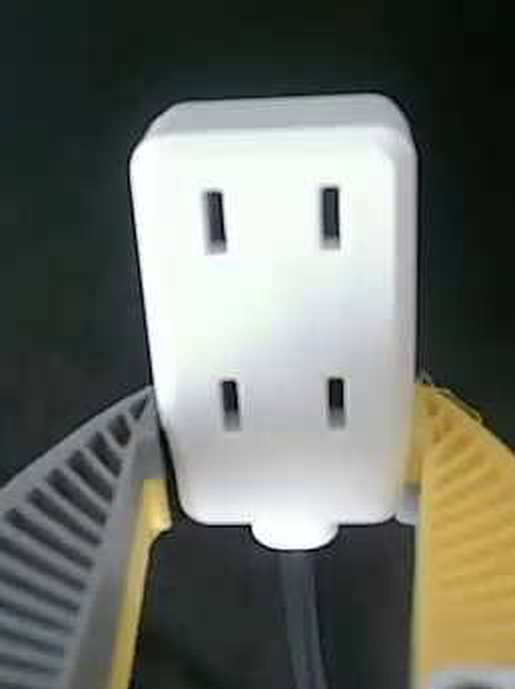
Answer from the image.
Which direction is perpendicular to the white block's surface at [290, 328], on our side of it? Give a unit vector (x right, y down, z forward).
(-0.08, 0.45, -0.89)

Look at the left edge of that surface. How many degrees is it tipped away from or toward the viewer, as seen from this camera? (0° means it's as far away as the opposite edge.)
3° away

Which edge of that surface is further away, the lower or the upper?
lower

